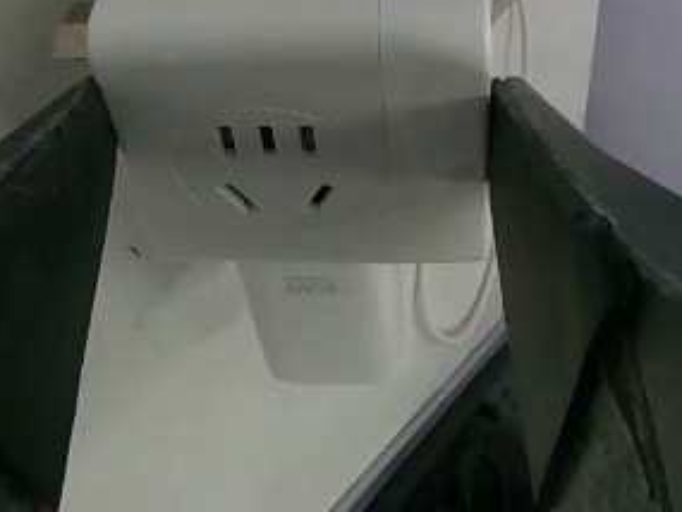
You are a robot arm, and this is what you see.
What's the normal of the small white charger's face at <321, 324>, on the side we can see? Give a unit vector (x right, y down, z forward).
(-0.03, 0.83, -0.56)
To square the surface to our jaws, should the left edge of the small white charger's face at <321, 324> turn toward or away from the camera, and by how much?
turn it toward the camera by 2 degrees
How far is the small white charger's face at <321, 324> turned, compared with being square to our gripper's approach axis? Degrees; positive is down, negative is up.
-10
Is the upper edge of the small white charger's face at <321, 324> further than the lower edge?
no
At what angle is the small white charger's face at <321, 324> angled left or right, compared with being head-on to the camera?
left by 5 degrees
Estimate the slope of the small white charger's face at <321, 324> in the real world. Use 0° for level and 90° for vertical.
66 degrees
